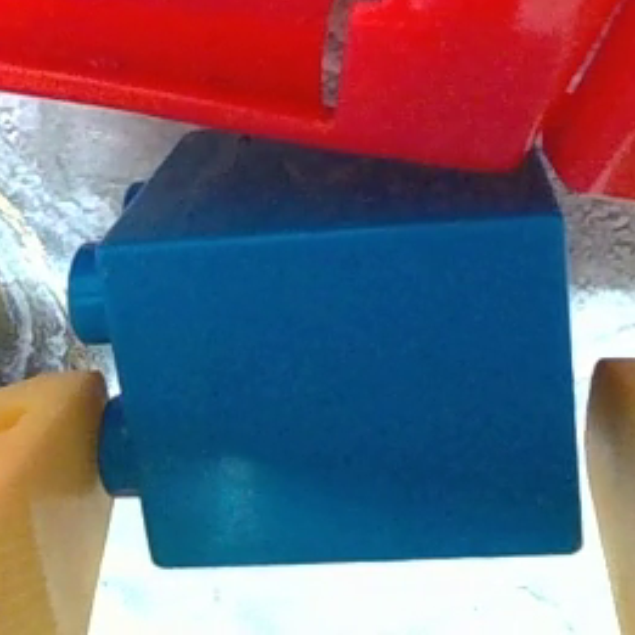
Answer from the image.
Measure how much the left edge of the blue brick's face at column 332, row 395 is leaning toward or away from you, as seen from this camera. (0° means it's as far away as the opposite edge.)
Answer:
6 deg away.
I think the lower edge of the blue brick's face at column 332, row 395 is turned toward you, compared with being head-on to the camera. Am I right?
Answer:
No.
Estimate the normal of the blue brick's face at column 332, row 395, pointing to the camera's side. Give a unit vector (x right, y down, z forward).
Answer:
[-0.10, 0.45, -0.88]
